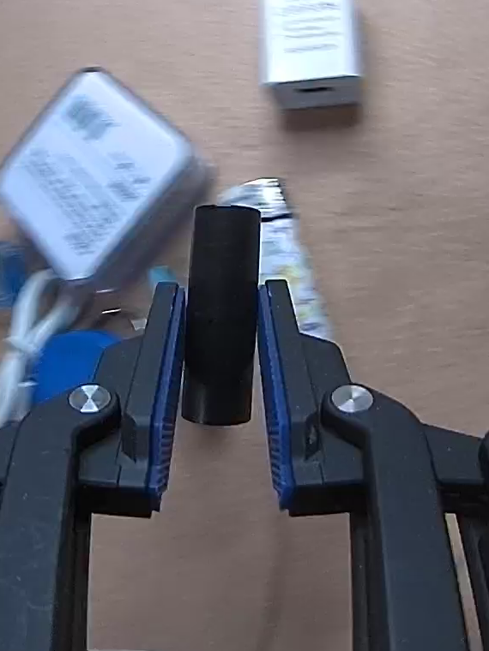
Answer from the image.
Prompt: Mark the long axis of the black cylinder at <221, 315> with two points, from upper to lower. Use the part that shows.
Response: <227, 205> and <215, 425>

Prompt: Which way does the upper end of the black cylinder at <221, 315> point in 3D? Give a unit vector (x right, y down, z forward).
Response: [0.05, -0.99, -0.10]

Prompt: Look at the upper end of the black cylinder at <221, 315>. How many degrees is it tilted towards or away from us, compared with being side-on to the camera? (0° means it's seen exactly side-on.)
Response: 5 deg towards

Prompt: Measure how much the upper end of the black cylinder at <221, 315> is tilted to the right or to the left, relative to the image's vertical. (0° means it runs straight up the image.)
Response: 3 deg right

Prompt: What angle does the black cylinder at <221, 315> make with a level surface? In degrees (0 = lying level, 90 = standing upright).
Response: 7 deg

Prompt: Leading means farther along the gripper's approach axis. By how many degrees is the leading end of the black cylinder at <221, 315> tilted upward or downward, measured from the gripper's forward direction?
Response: 63 deg up

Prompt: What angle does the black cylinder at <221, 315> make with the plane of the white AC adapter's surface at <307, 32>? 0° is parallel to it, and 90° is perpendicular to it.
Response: 6 deg

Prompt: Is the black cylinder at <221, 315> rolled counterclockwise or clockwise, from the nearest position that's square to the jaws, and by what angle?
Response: 4 deg CW

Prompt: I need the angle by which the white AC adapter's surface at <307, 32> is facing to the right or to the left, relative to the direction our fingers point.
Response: 23 deg left

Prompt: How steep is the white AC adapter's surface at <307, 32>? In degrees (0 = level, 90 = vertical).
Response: 1 deg

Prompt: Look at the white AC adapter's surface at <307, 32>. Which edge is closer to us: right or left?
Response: right

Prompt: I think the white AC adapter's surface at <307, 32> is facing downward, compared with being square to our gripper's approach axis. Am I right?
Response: no

